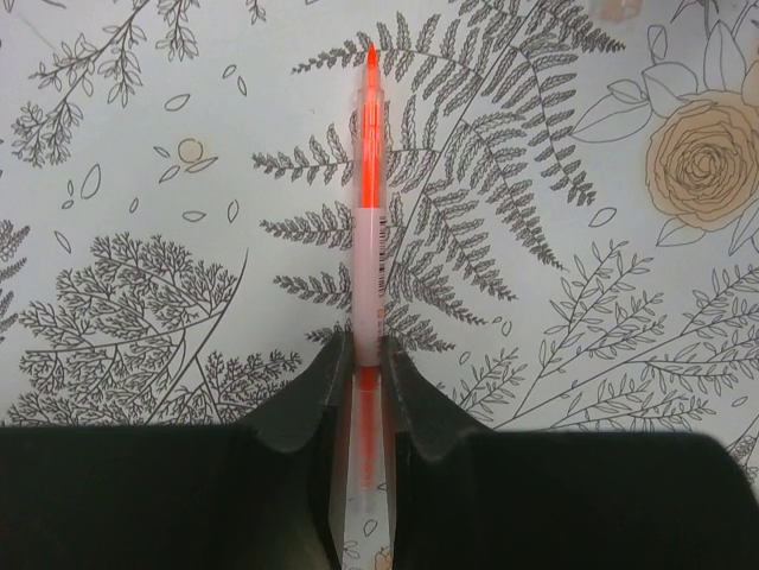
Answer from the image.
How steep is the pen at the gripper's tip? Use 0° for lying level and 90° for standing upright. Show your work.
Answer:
Ends: lower <367, 488>; upper <371, 44>
Axis, upper to lower (right, down, forward): [-0.01, 0.98, 0.19]
Up: [0.04, 0.19, -0.98]
Result: 0°.
